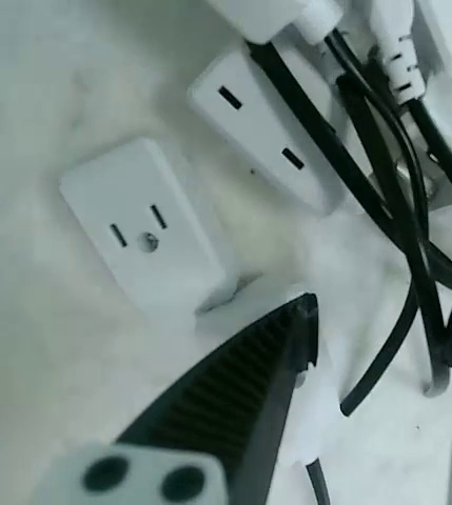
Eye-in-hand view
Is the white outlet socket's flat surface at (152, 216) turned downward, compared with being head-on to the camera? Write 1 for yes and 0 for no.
1
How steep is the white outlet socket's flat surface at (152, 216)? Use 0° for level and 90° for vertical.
4 degrees.
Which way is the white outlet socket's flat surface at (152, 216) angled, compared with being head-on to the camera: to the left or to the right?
Left.
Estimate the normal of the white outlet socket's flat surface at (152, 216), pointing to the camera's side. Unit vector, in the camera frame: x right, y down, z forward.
[-0.19, 0.27, -0.94]
